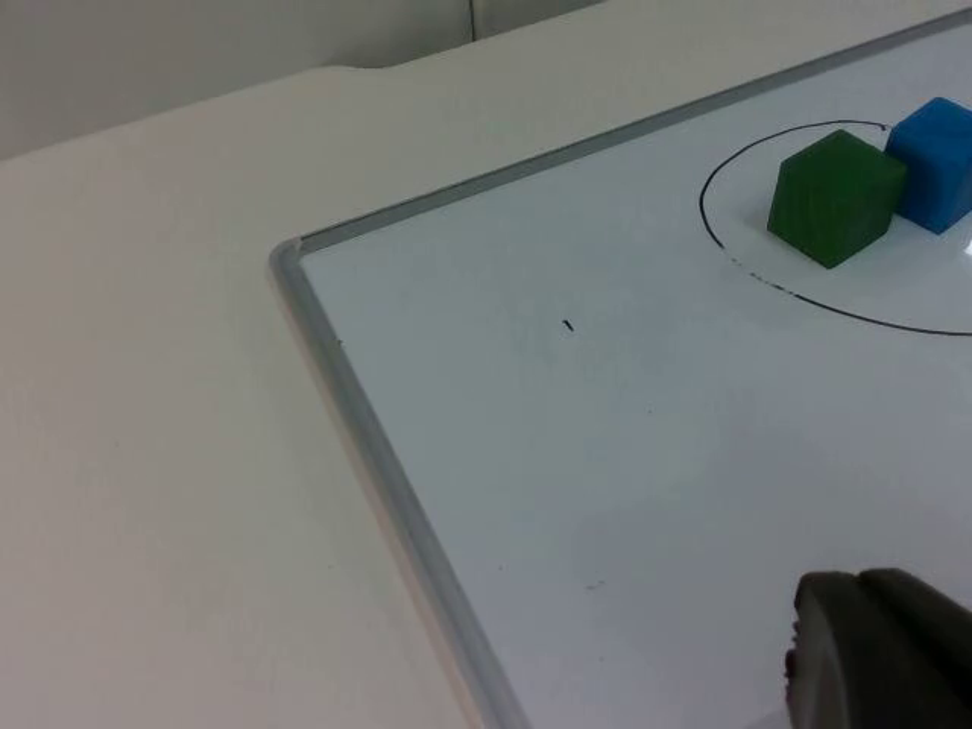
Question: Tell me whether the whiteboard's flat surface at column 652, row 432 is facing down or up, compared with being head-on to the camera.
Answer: up

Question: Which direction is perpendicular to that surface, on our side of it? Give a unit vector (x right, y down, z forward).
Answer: (-0.07, -0.67, -0.74)

